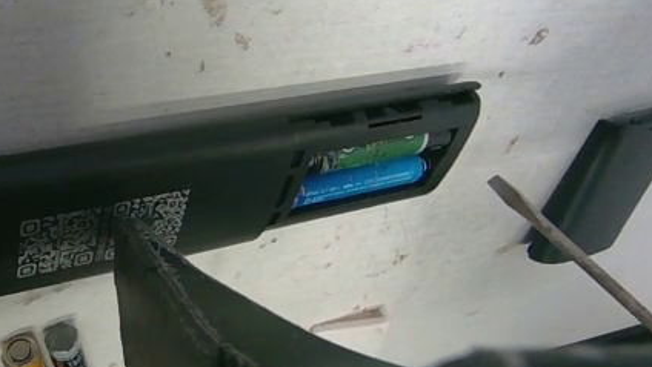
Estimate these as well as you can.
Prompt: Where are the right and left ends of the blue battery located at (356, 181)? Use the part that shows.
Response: (427, 166) and (289, 195)

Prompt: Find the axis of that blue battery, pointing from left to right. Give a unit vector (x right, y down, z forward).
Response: [0.77, -0.18, 0.62]

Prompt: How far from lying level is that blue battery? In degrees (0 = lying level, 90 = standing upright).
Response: 0°.

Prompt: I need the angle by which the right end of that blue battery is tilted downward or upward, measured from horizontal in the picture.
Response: Up by 12°.

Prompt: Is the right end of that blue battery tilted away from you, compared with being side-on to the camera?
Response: Yes.

